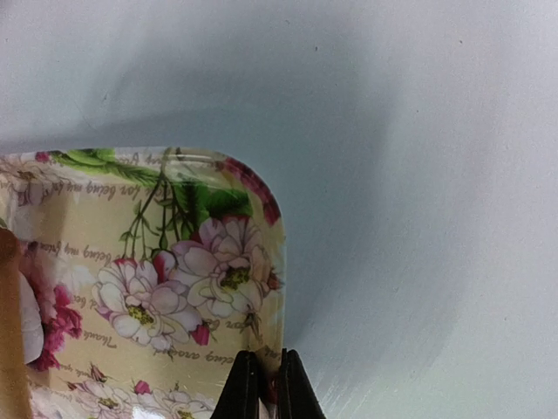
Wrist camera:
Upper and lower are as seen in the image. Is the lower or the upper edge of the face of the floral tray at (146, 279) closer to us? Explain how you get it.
Normal (right, down, forward): x=0.01, y=0.13, z=-0.99
Result: The upper edge

